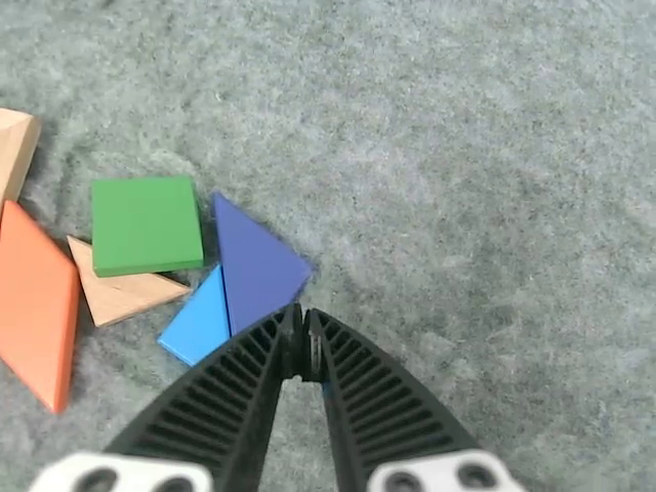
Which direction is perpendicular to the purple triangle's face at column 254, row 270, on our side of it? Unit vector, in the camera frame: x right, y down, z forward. x=0.18, y=-0.26, z=-0.95
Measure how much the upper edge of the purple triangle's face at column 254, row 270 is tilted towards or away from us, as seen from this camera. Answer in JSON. {"direction": "away", "degrees": 12}
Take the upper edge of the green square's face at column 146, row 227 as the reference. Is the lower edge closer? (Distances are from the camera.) yes
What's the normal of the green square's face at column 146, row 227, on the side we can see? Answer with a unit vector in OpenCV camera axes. x=0.20, y=-0.36, z=-0.91
